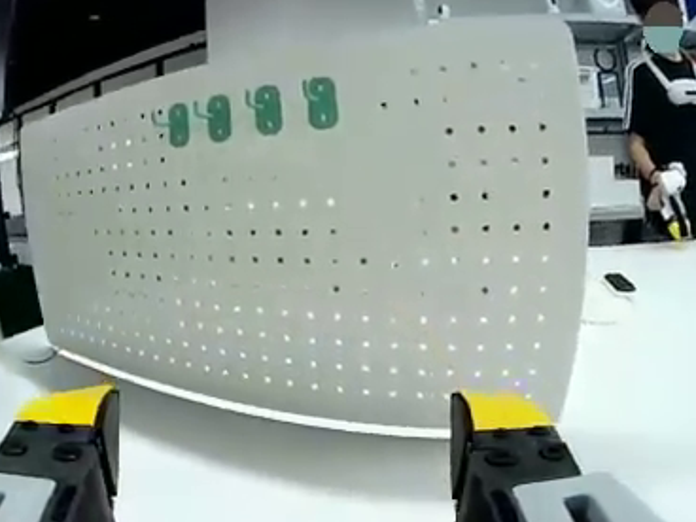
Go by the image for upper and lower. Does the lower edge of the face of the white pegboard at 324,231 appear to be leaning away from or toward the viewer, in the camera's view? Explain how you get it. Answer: Normal (right, down, forward): [-0.26, 0.23, -0.94]
Result: away
